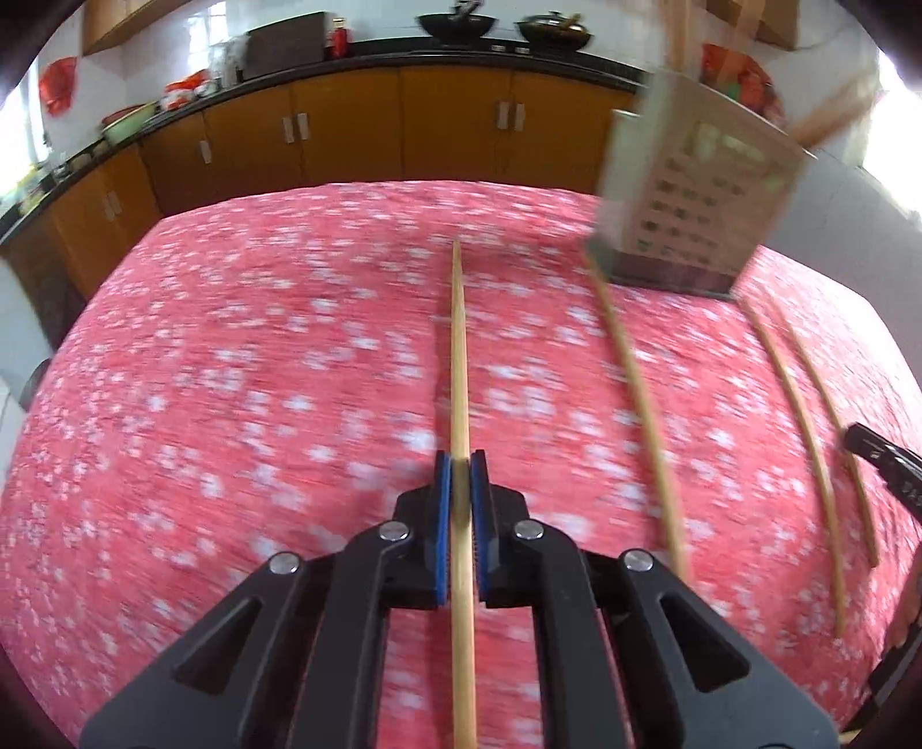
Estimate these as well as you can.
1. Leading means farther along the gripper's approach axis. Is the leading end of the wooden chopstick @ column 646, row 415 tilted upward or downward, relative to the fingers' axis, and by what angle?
36 deg up
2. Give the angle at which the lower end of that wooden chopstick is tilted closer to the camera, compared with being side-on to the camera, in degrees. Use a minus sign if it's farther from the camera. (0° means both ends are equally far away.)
35
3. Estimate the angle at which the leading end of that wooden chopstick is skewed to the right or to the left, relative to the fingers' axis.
1 deg right
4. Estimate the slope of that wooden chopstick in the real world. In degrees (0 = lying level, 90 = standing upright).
1 deg
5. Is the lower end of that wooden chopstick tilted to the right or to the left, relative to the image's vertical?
right
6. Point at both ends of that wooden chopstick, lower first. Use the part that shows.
column 683, row 584 and column 583, row 252
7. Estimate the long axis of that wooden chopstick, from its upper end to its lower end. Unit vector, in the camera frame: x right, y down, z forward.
(-0.01, 0.78, -0.63)
